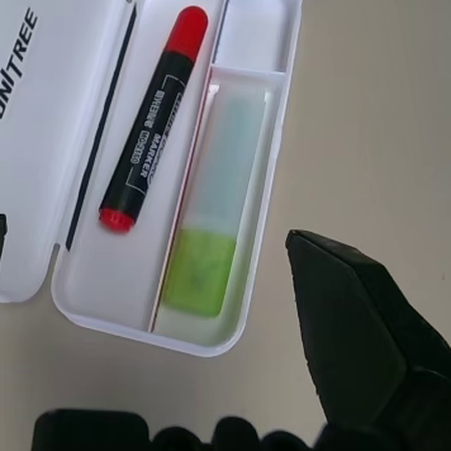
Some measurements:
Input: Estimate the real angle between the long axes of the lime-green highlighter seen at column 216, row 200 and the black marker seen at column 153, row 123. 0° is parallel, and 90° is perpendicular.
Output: 7°
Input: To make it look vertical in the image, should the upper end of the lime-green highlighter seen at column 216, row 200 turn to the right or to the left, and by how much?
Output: turn it 13° left
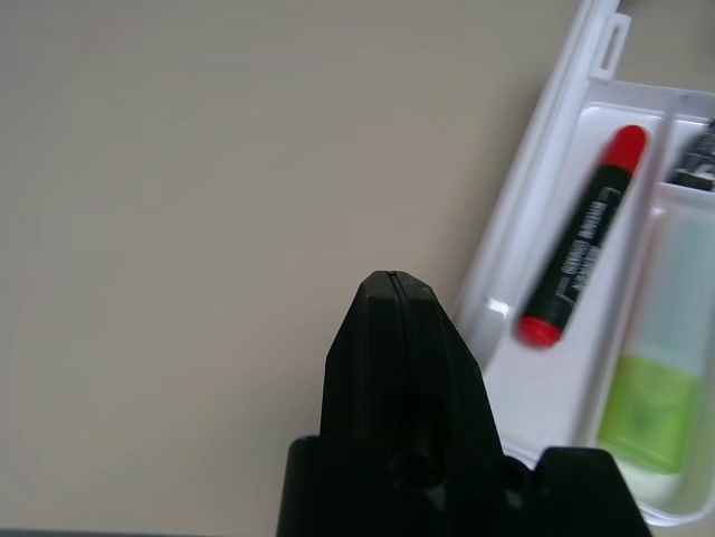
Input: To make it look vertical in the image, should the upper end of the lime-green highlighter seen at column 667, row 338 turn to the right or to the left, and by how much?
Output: turn it 12° left
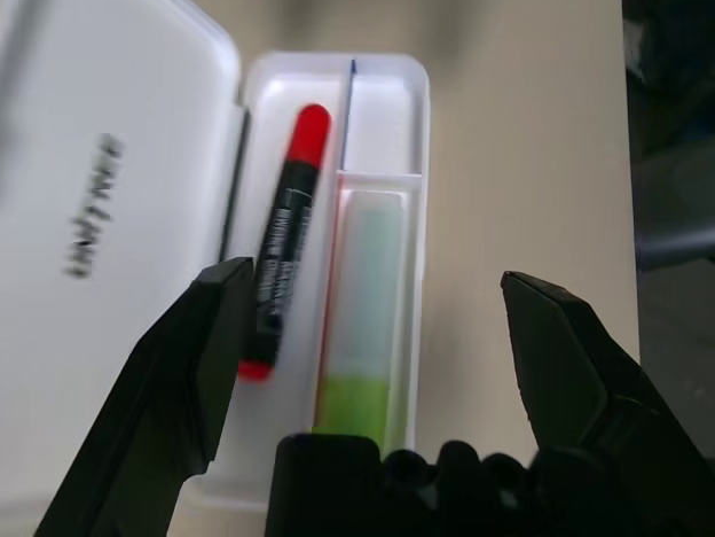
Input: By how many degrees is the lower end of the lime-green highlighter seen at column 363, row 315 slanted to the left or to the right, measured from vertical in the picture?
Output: 5° left
